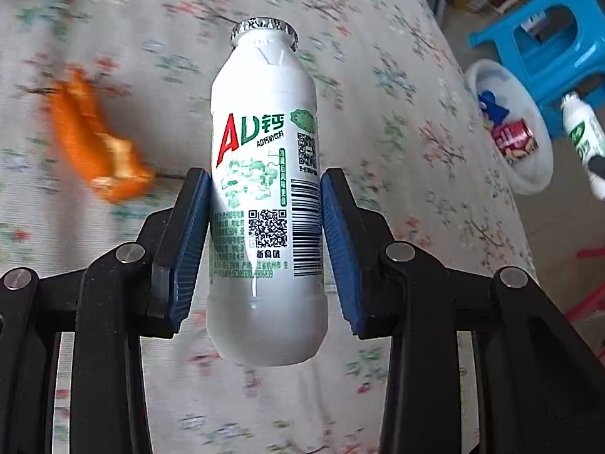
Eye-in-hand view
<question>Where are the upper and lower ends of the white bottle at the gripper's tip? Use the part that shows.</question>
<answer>(264,17) and (271,365)</answer>
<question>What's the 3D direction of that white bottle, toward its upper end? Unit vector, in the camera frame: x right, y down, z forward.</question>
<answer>[-0.04, -1.00, 0.06]</answer>
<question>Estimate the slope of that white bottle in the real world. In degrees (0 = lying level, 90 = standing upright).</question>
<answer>6 degrees.</answer>
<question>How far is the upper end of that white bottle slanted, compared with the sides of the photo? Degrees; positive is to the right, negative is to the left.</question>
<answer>-1</answer>
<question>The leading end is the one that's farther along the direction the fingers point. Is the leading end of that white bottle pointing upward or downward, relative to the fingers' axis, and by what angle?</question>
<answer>Up by 49 degrees.</answer>
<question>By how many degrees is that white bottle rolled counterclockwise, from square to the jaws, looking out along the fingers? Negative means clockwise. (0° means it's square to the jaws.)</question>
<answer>1</answer>
